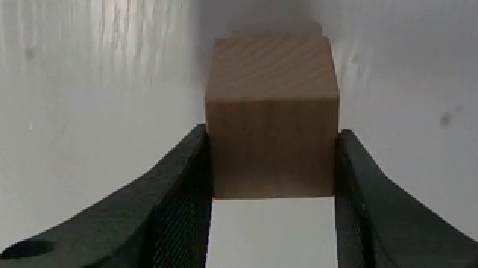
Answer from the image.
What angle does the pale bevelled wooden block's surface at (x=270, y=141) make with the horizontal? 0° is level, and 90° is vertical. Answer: 4°
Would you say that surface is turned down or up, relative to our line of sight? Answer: Down
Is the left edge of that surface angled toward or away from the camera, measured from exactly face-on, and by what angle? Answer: 0°
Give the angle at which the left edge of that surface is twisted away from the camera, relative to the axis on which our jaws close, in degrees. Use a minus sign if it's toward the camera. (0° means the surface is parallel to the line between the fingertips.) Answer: -3
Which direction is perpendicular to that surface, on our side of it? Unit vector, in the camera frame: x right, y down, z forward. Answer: x=-0.04, y=0.54, z=-0.84
